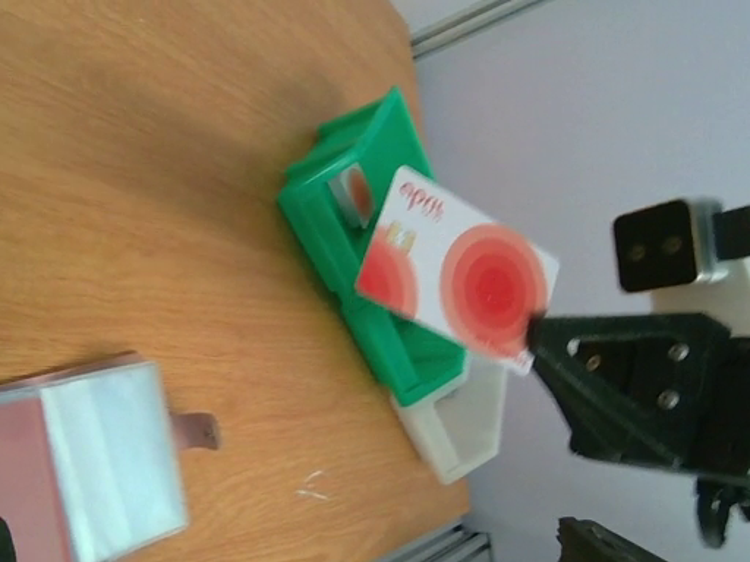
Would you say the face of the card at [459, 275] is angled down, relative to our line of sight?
No.
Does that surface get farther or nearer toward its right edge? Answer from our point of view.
Farther.
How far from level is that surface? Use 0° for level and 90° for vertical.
36°.
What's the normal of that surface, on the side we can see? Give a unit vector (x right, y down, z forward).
(0.48, -0.15, -0.87)
